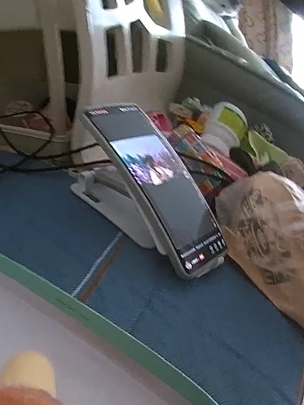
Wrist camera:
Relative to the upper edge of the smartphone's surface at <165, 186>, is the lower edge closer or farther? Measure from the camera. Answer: Closer.
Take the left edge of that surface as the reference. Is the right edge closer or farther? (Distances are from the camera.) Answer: Farther.
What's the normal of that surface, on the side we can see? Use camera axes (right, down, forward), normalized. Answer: x=0.57, y=-0.43, z=-0.71
